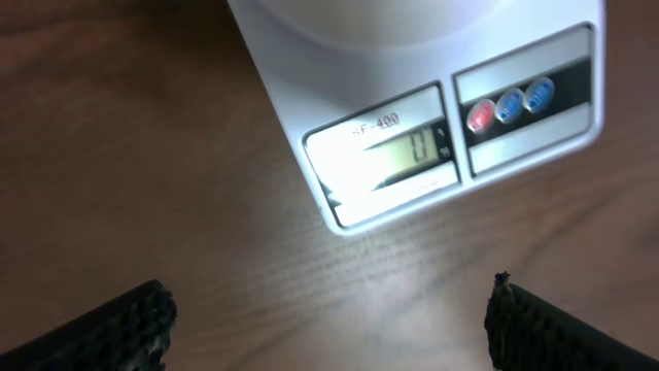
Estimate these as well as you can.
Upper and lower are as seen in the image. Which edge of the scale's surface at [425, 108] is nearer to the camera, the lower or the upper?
The upper edge.
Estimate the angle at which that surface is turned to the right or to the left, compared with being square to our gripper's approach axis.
7 degrees to the right.
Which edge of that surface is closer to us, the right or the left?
The left edge.
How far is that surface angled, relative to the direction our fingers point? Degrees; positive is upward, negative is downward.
3
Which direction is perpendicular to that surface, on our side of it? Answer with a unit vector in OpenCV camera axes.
[0.12, 0.39, -0.91]
